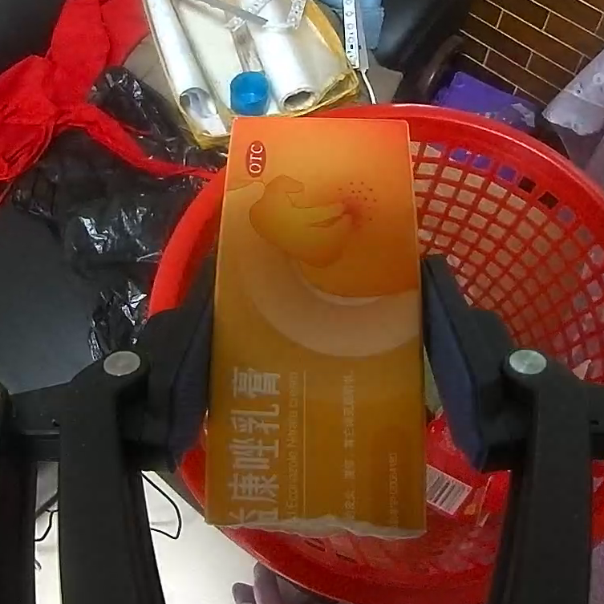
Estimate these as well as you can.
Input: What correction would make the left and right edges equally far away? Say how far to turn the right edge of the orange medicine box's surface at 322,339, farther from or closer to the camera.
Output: Turn it closer to the camera by 3 deg.
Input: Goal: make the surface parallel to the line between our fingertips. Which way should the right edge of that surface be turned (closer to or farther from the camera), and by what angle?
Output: Turn it closer to the camera by 2 deg.
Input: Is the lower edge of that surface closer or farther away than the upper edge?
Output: Closer.
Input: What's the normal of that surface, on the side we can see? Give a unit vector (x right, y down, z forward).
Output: [0.01, -0.25, -0.97]
